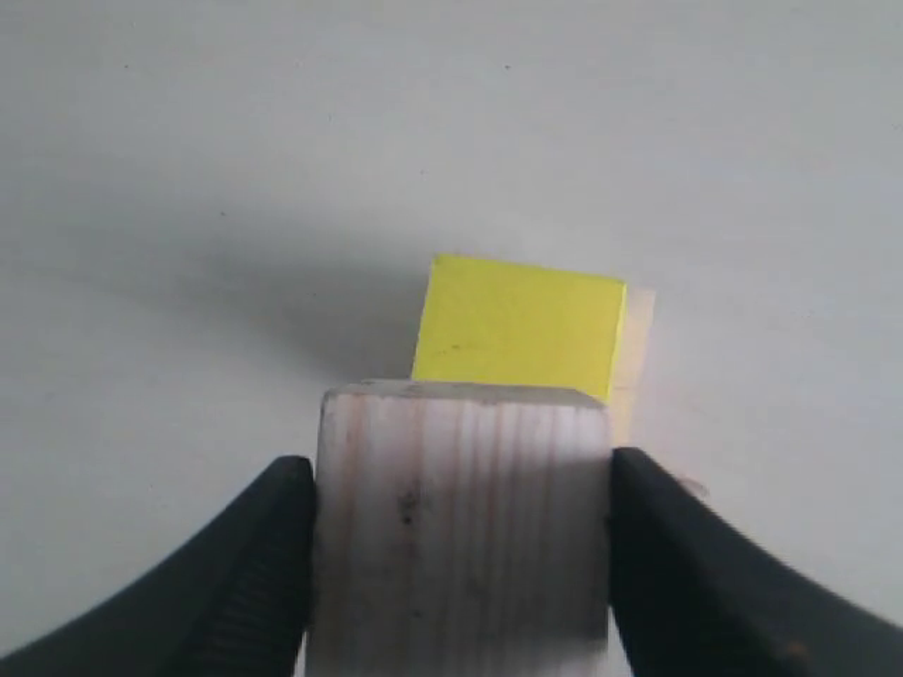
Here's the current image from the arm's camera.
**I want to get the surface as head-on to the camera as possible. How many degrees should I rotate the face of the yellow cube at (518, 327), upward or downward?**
turn it 8 deg down

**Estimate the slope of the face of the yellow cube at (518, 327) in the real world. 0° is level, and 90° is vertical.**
2 deg

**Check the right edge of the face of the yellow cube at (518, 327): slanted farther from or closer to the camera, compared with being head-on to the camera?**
closer

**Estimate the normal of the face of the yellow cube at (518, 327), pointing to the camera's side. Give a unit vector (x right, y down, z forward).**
x=-0.26, y=-0.12, z=-0.96

